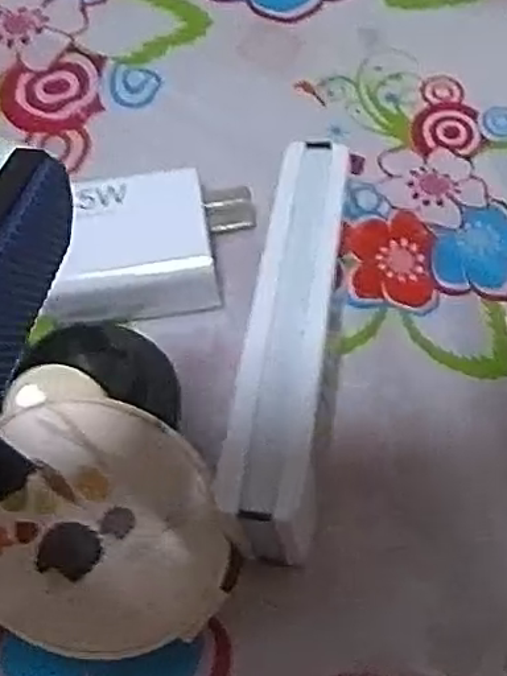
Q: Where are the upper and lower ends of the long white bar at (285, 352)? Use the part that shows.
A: (313, 138) and (257, 562)
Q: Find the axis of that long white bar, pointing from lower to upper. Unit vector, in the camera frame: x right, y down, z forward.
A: x=0.14, y=-0.86, z=0.48
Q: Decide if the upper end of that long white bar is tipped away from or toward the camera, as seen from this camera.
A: Away from the camera
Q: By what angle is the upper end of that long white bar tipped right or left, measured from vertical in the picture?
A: Right by 7°
